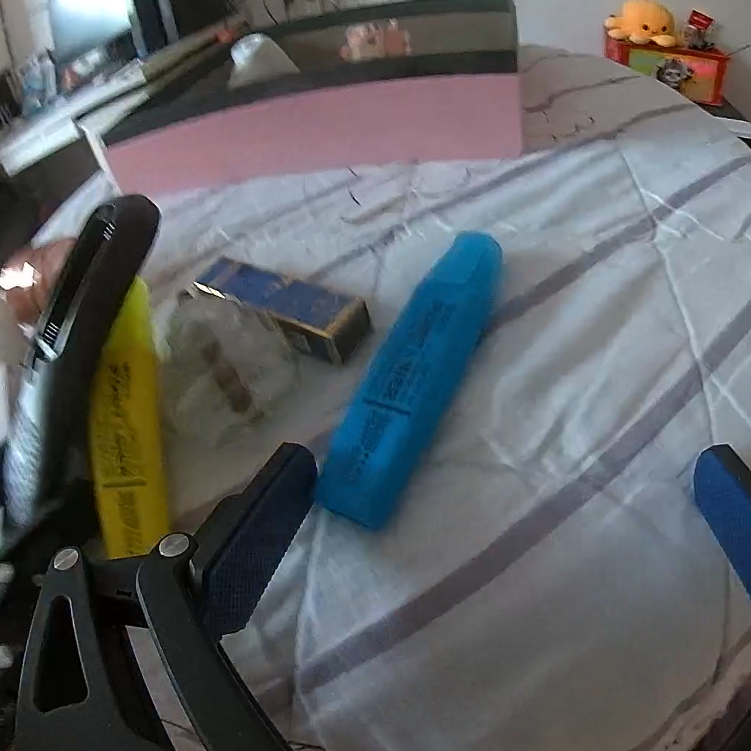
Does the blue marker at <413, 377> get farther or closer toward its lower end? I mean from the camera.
closer
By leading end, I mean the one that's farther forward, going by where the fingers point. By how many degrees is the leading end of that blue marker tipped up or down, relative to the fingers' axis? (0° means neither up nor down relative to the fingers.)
up by 37°
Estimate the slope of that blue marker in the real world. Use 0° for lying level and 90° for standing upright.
3°
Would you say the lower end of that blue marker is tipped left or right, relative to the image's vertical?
left
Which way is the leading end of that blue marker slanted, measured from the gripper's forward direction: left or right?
right
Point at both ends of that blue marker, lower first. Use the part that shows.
<340, 518> and <492, 237>
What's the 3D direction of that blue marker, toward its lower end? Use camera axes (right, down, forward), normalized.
[-0.48, 0.80, -0.37]
